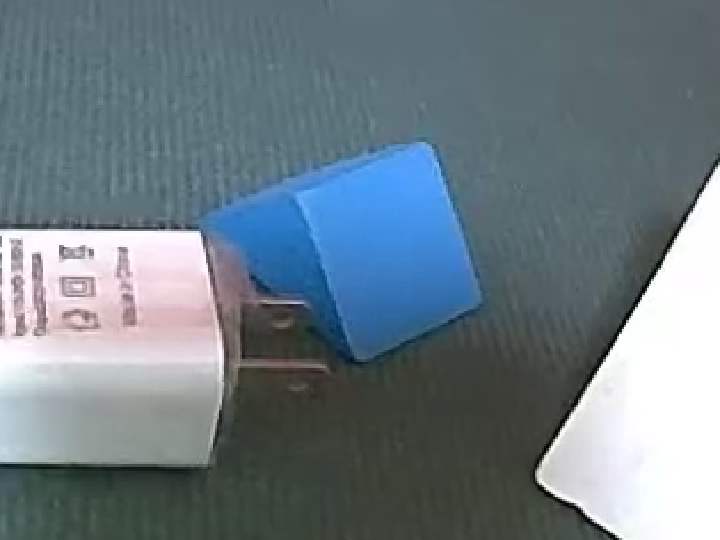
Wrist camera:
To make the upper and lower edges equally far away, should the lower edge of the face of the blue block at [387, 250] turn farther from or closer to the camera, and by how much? Turn it farther from the camera by 6°
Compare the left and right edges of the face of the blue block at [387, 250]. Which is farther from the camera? The right edge
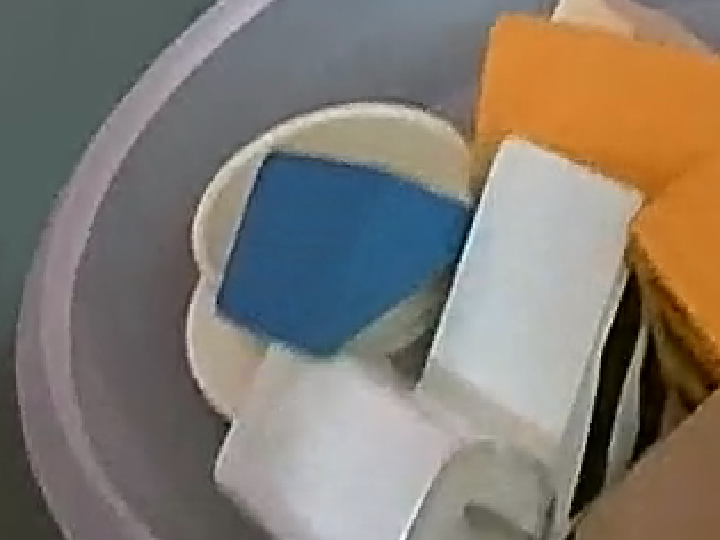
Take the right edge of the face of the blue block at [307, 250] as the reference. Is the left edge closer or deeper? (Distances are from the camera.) Deeper
